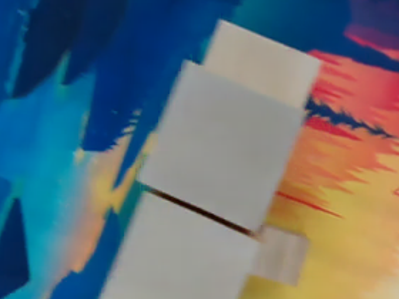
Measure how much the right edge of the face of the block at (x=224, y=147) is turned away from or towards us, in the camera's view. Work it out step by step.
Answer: Normal (right, down, forward): (-0.07, -0.02, -1.00)
Result: 2 deg towards.
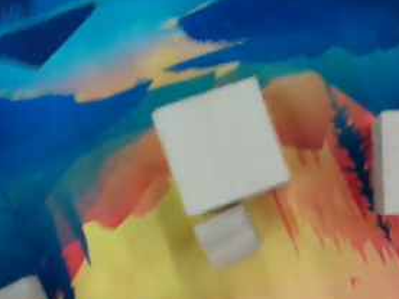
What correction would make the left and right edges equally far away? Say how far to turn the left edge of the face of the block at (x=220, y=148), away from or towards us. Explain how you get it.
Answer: Normal (right, down, forward): (-0.13, -0.06, -0.99)
Result: Turn it 6 deg towards us.
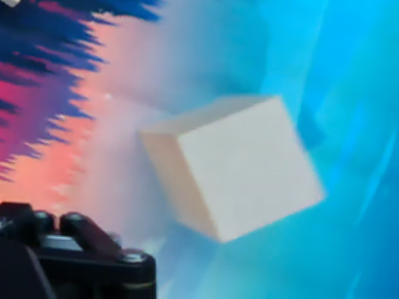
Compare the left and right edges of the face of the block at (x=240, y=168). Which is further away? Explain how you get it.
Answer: Normal (right, down, forward): (0.40, 0.06, -0.92)
Result: Right.
